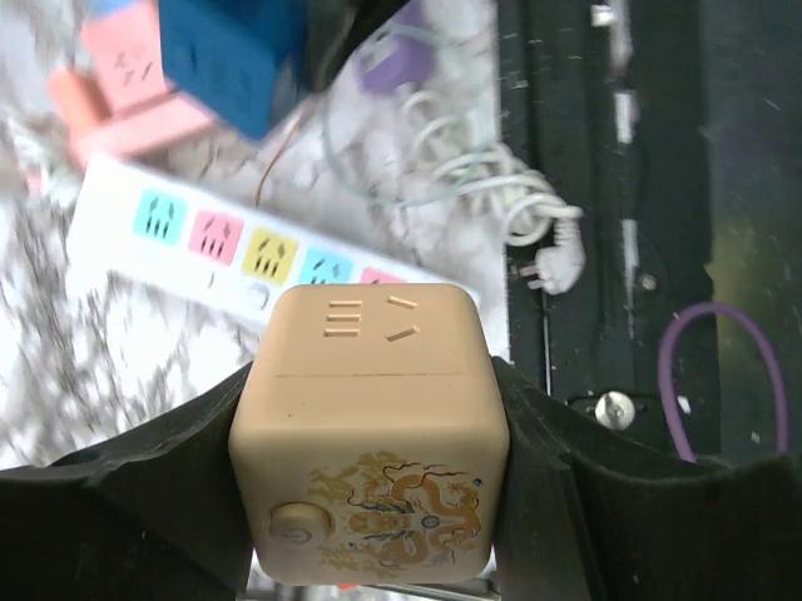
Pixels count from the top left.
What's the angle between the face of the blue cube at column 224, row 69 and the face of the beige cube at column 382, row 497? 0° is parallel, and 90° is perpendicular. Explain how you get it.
Normal (right, down, forward): [-0.42, 0.74, -0.52]
Other normal: [0.02, 0.48, -0.88]
Result: 37 degrees

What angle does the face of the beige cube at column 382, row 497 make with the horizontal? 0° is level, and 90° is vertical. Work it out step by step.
Normal (right, down, forward): [0.02, 0.48, -0.88]
Up: [-0.12, 0.03, -0.99]
Result: 28 degrees

